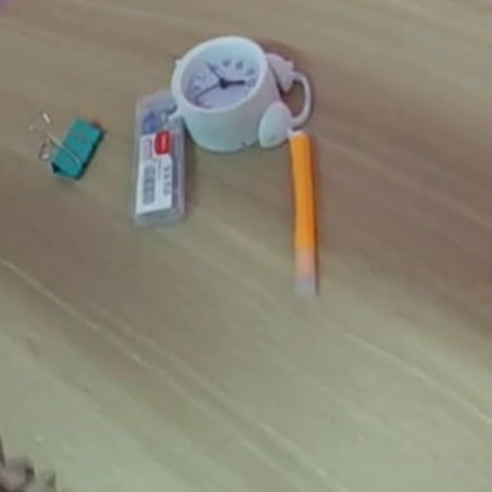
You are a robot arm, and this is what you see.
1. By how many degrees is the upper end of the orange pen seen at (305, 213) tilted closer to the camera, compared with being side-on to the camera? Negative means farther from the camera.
-34
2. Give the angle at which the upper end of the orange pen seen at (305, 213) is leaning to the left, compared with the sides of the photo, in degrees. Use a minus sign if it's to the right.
3
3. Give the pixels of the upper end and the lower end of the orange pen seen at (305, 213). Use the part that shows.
(299, 132) and (307, 295)
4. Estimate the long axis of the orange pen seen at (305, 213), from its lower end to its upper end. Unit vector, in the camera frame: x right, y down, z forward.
[0.01, -0.85, 0.53]
